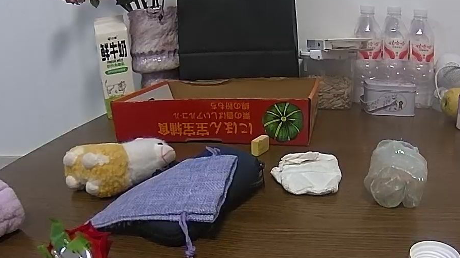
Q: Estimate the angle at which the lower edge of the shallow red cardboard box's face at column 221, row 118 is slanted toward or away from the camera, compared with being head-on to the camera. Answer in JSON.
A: {"direction": "away", "degrees": 16}
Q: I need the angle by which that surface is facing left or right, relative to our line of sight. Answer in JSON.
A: {"direction": "left", "degrees": 17}
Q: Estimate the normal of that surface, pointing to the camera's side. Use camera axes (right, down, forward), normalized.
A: x=-0.27, y=0.30, z=-0.92
